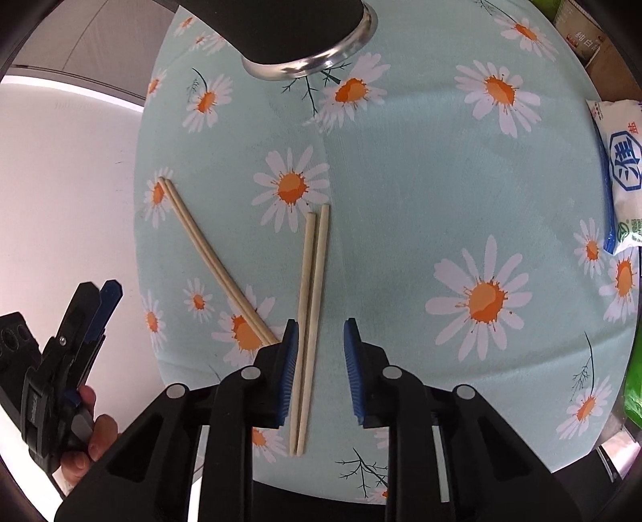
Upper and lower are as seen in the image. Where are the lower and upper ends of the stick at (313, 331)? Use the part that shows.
(300, 456) and (325, 204)
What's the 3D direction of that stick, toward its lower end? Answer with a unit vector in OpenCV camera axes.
(-0.10, 0.99, 0.09)
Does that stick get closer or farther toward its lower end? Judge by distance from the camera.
Farther.
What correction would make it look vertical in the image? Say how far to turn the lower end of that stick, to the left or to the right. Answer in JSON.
{"turn": "right", "degrees": 6}
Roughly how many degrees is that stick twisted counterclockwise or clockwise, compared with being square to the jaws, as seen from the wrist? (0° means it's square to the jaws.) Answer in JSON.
{"direction": "CW", "degrees": 5}
